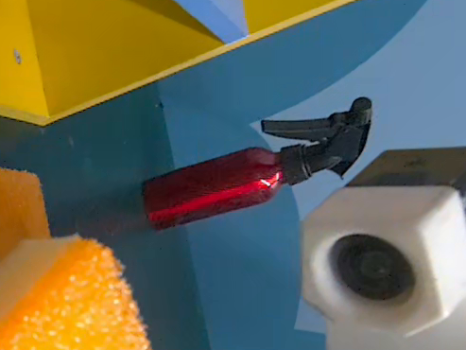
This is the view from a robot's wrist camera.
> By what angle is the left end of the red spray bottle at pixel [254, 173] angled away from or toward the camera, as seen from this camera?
13° away from the camera.
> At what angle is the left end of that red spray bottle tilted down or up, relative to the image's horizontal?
20° down.
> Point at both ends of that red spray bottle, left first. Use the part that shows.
[146, 213] and [380, 126]
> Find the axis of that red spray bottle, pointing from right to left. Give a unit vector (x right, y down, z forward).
x=-0.91, y=0.33, z=0.24
